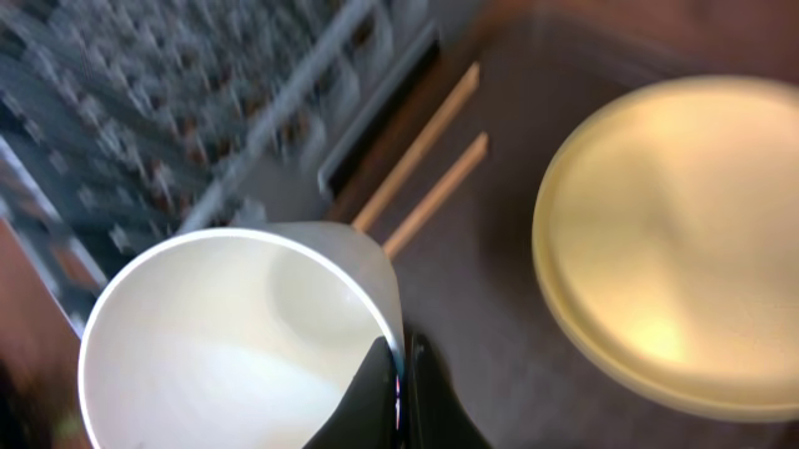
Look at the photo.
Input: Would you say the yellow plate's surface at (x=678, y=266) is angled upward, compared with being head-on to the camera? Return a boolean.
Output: True
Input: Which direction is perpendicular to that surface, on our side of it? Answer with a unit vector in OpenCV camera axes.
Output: x=-0.31, y=-0.24, z=-0.92
